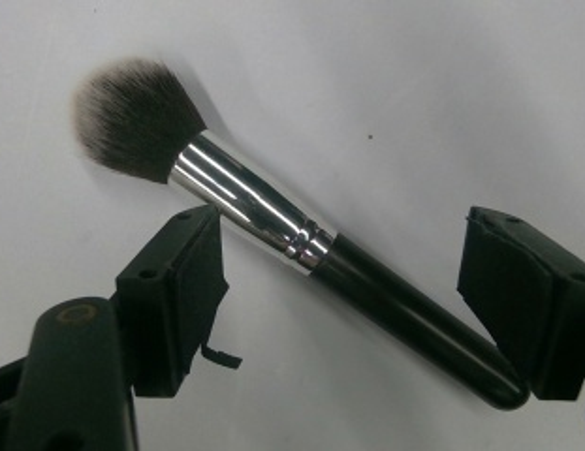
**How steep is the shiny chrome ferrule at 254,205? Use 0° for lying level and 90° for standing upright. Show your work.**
Ends: left 182,149; right 322,258
Axis, right to left (right, down, forward): (-0.79, -0.61, -0.07)
Up: (-0.01, 0.05, -1.00)
Result: 3°

